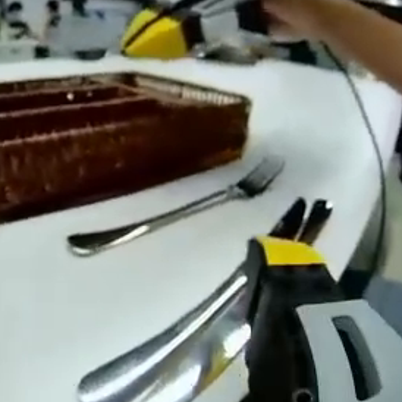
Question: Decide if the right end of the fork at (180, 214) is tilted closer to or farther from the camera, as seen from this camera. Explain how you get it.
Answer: Ends: right (285, 166); left (69, 249)
Axis, left to right (right, down, forward): (0.70, -0.25, 0.67)
Result: Farther from the camera

